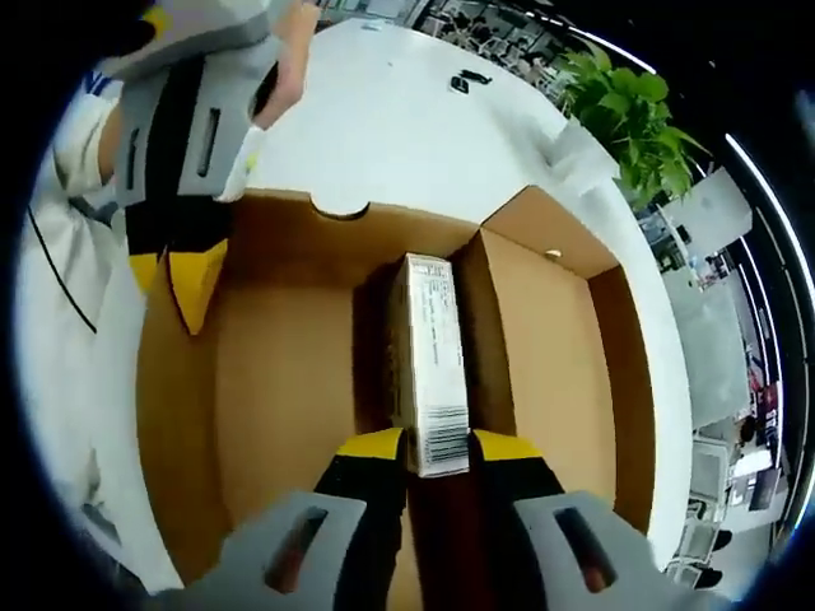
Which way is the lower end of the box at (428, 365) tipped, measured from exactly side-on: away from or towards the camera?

Towards.

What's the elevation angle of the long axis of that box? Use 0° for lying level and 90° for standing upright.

1°.

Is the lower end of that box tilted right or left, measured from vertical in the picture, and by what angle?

Right by 5°.

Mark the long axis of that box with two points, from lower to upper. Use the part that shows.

(437, 476) and (420, 253)

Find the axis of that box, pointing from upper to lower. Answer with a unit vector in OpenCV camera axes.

[0.05, 0.92, -0.40]

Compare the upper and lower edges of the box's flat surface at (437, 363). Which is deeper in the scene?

Upper.

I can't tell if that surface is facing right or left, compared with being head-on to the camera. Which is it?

Right.

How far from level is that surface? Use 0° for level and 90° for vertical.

4°.

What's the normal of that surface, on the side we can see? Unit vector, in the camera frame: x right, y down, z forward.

[0.30, -0.39, -0.87]

